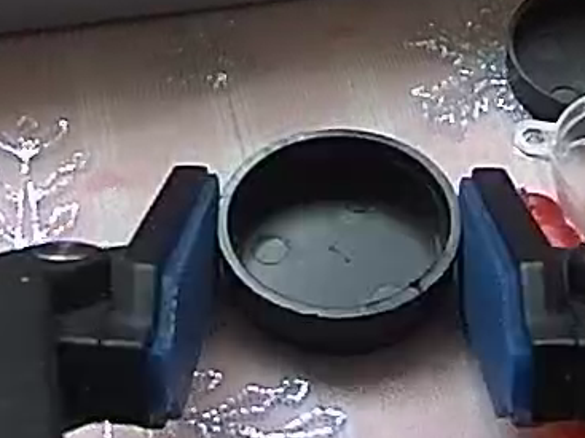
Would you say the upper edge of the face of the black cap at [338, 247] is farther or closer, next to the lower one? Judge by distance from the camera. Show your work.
Normal (right, down, forward): x=-0.01, y=-0.56, z=-0.83
Result: farther
